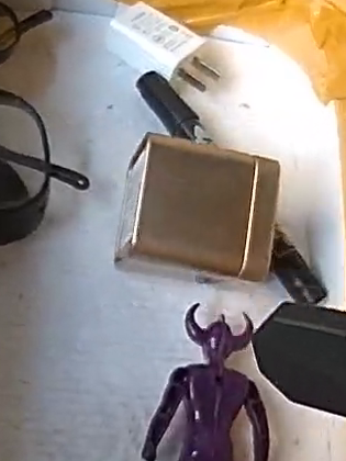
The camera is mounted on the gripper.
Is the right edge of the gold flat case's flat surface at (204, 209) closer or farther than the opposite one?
Farther.
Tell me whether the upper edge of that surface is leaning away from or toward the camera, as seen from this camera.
Away.
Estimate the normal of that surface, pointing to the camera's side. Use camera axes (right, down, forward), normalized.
[0.21, -0.17, -0.96]
